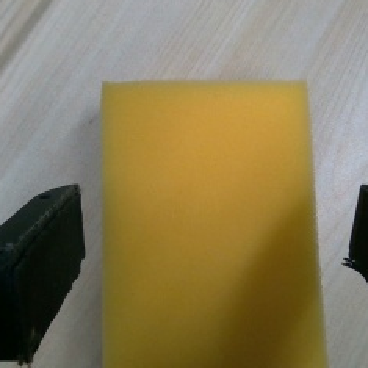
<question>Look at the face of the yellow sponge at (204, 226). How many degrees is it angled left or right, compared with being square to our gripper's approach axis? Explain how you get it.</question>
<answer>Normal (right, down, forward): (0.03, -0.09, -1.00)
Fingers: (0.01, -0.31, 0.95)
Result: 2° right.</answer>
